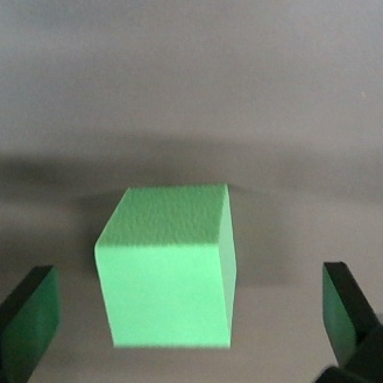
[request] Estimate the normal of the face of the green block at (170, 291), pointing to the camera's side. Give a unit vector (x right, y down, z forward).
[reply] [-0.14, 0.42, -0.89]
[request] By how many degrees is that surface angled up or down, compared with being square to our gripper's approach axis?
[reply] 8 degrees down
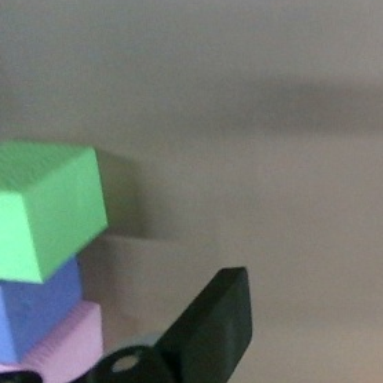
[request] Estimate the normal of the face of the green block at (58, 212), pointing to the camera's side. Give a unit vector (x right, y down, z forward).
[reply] [0.88, 0.10, -0.47]
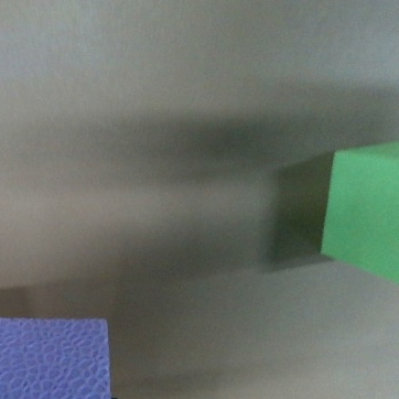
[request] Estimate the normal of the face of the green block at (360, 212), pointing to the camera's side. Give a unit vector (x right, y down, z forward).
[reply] [-0.87, 0.10, -0.49]
